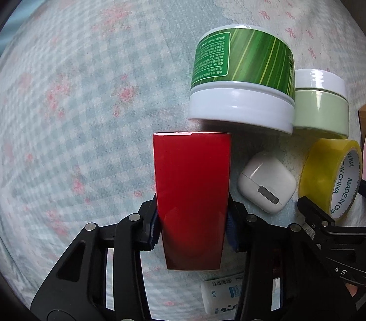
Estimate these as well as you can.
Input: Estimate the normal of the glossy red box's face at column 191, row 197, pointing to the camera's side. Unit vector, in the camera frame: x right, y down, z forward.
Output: [-0.05, 0.17, -0.98]
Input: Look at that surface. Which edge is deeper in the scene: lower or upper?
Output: Lower
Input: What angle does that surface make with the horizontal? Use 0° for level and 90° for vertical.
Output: 3°
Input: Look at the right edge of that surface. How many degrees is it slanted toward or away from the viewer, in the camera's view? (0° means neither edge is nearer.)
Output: 0°
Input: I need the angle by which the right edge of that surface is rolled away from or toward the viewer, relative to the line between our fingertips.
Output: 0°
